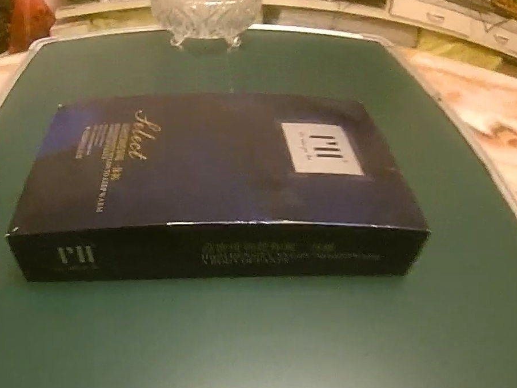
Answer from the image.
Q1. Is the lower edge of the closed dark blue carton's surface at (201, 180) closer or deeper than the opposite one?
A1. Closer

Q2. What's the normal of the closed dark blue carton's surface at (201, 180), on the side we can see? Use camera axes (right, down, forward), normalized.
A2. x=0.10, y=-0.75, z=-0.66

